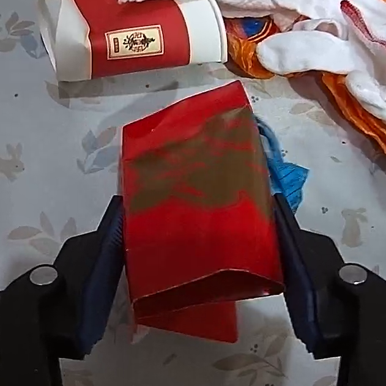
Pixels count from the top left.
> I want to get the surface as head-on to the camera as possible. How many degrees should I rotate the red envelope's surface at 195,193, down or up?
turn it down by 39 degrees
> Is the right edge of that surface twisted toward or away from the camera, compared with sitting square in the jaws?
toward the camera
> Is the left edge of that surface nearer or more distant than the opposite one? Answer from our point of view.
more distant
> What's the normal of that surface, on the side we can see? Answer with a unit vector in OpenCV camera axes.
(-0.27, -0.61, -0.75)
